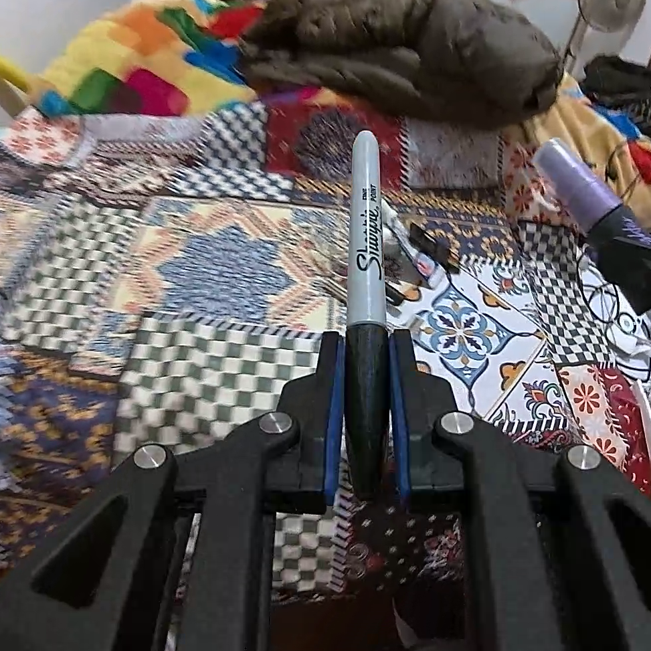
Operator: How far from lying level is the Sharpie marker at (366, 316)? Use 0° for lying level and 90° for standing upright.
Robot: 11 degrees
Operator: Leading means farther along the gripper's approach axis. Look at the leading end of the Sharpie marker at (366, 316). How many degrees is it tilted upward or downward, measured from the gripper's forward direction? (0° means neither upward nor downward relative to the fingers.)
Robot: 39 degrees upward
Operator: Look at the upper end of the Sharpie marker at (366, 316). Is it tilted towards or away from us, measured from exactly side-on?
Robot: away from us
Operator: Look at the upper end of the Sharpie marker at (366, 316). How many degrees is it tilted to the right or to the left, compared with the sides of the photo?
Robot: 1 degree to the left
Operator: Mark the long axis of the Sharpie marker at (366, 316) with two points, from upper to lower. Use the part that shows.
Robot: (364, 130) and (368, 499)
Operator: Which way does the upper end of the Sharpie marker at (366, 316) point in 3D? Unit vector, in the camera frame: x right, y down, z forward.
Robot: x=0.04, y=-0.91, z=0.40
